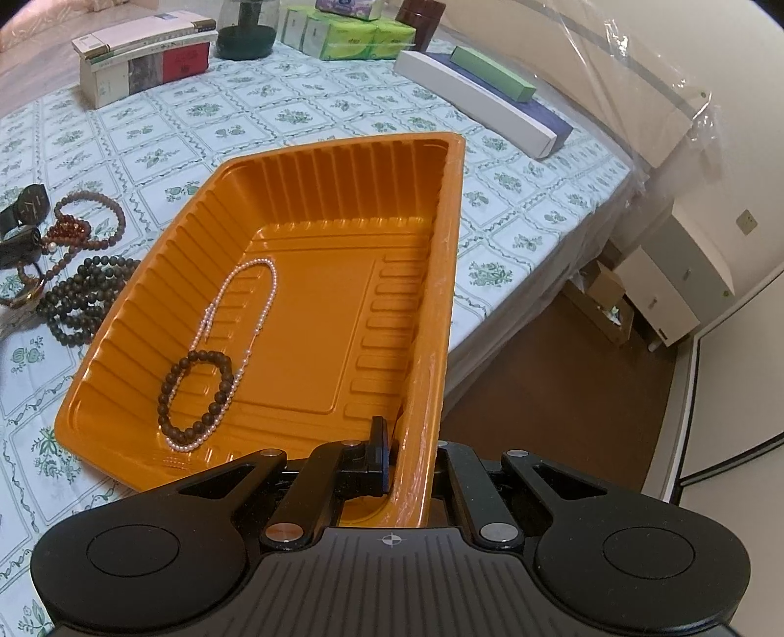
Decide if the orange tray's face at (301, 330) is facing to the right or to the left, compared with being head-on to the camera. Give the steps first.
Normal (right, down, forward): [-0.14, -0.59, -0.80]
Result: To the left
